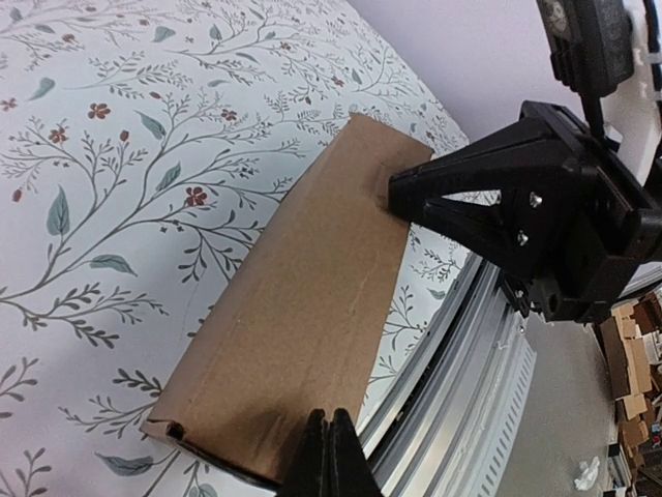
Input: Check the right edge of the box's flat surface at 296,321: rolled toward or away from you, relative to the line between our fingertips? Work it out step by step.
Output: Normal (right, down, forward): x=0.48, y=-0.46, z=-0.74
Line between the fingertips: x=1.00, y=0.00, z=0.01
Result: Away.
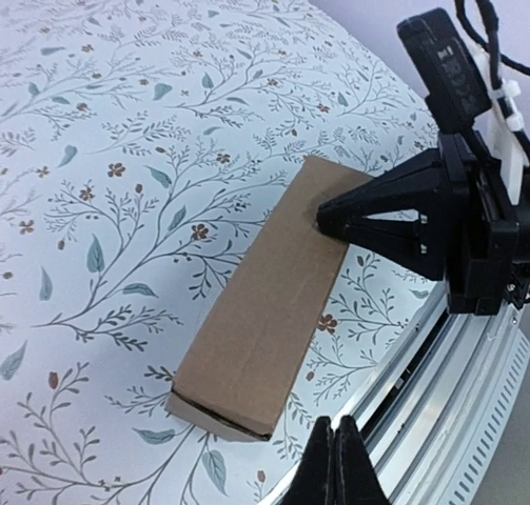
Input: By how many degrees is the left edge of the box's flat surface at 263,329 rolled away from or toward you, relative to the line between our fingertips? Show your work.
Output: Normal (right, down, forward): x=0.14, y=-0.58, z=-0.80
Line between the fingertips: x=0.98, y=0.00, z=-0.19
Result: 17 degrees toward.
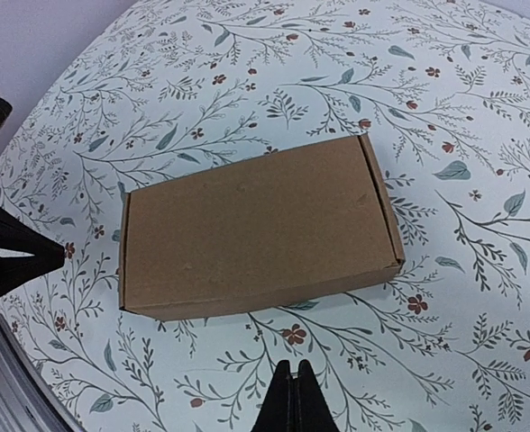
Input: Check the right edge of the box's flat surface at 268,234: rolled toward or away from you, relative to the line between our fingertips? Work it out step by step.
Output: Normal (right, down, forward): x=-0.23, y=-0.38, z=-0.89
Line between the fingertips: x=1.00, y=-0.02, z=-0.08
Result: Toward.
